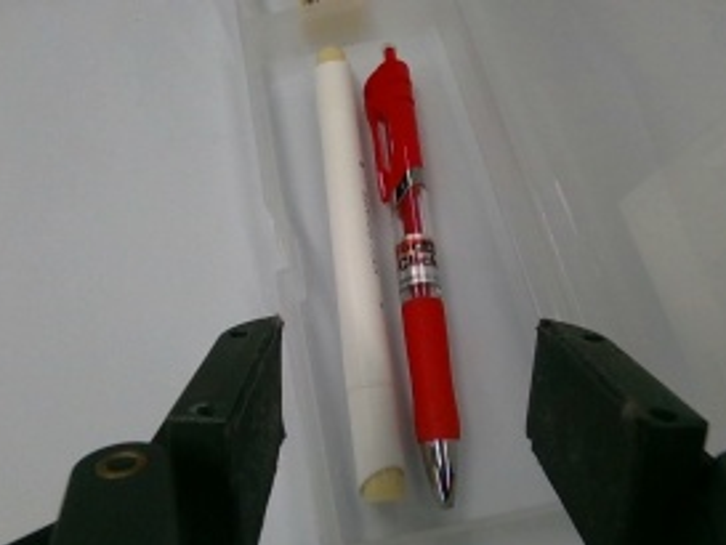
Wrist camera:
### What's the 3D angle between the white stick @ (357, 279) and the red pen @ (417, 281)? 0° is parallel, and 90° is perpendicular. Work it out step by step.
Ends: lower (386, 499); upper (328, 48)
Axis, upper to lower (right, down, forward): x=0.12, y=0.89, z=-0.43
Other ends: upper (385, 47); lower (447, 506)
Other axis, lower to upper: x=-0.09, y=-0.89, z=0.44
Result: 2°

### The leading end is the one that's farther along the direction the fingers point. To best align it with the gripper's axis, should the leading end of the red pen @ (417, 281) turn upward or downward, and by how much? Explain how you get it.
Ends: upper (385, 47); lower (447, 506)
Axis, lower to upper (right, down, forward): x=-0.09, y=-0.89, z=0.44
Fingers: x=-0.03, y=-0.22, z=0.98
Result: Turn it 51° down

